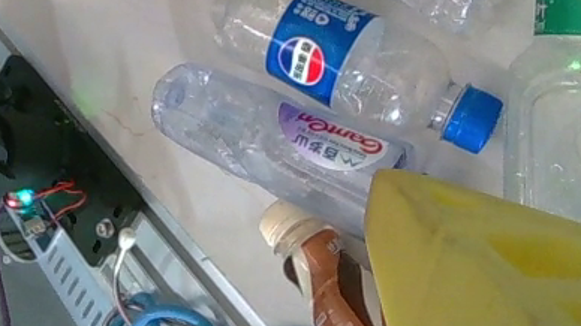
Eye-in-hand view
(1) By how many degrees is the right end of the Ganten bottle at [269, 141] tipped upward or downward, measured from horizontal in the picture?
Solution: down by 25 degrees
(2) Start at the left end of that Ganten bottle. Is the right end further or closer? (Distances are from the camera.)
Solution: closer
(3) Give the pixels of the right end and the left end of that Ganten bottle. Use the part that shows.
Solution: [395, 200] and [154, 88]
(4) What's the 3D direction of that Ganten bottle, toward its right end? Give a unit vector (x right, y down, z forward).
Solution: x=0.83, y=0.37, z=-0.42
